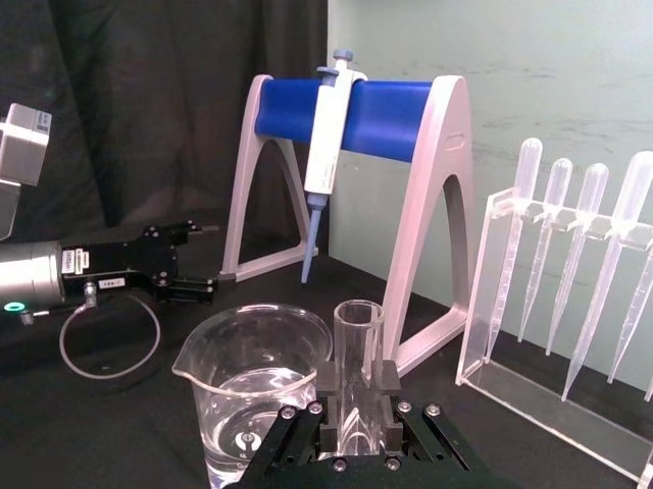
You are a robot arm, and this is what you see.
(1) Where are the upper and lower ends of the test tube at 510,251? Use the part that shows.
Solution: 534,138 and 487,361
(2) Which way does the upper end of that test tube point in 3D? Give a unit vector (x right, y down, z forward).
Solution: (0.01, -0.92, -0.40)
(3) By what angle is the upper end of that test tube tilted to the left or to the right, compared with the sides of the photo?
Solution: 12 degrees right
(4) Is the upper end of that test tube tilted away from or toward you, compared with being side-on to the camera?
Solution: toward
